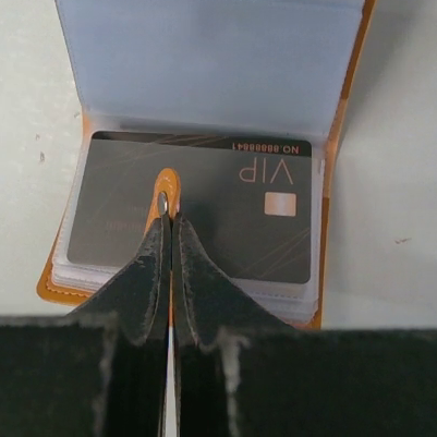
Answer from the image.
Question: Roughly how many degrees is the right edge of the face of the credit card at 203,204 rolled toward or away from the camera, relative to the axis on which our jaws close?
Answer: toward the camera by 8 degrees

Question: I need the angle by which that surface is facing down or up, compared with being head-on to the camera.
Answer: up by 20 degrees

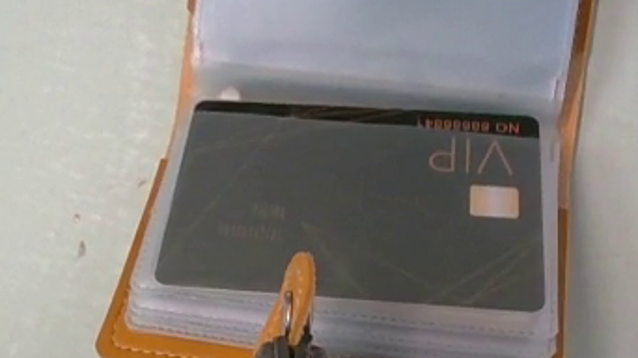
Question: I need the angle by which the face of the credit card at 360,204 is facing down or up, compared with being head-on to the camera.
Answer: up by 33 degrees

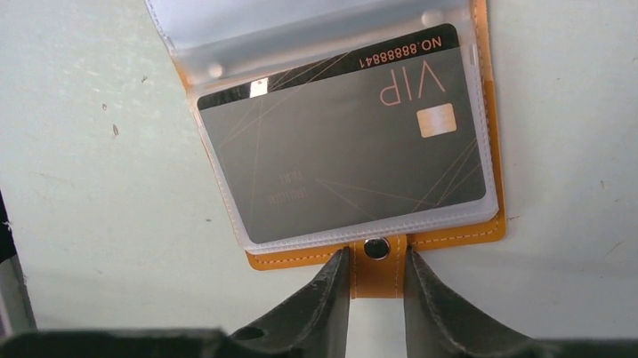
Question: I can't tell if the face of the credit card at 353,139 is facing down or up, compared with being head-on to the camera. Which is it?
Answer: down

